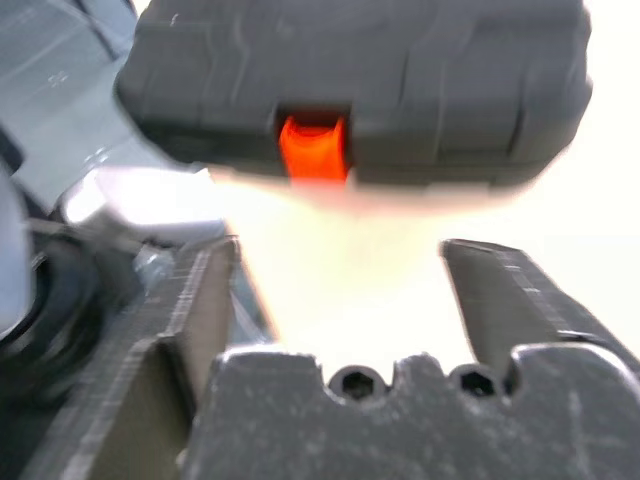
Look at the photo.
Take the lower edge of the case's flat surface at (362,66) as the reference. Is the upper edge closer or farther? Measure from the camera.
farther

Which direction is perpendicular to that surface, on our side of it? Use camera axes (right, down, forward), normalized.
[-0.18, -0.36, -0.92]

